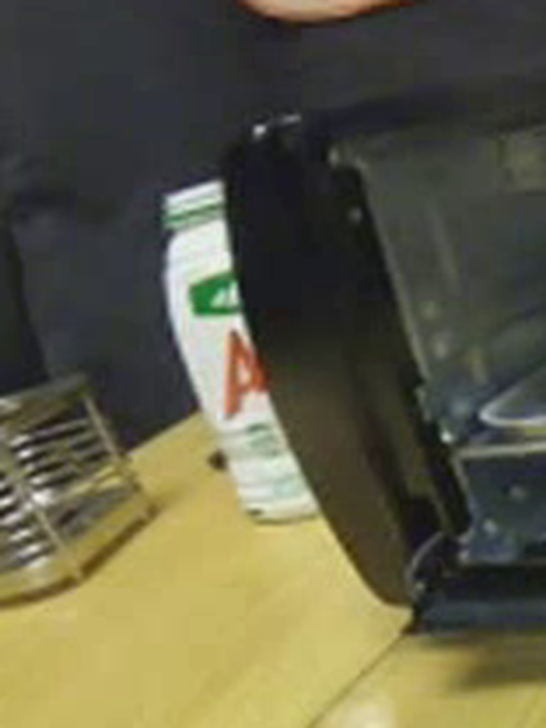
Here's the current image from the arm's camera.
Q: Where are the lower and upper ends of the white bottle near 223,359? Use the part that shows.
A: 279,528 and 181,191
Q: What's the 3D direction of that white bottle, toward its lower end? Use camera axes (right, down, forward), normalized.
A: x=0.27, y=0.91, z=0.30
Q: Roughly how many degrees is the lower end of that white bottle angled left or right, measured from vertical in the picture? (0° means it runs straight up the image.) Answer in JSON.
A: {"direction": "right", "degrees": 16}
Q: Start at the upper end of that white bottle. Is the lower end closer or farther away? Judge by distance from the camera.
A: farther away
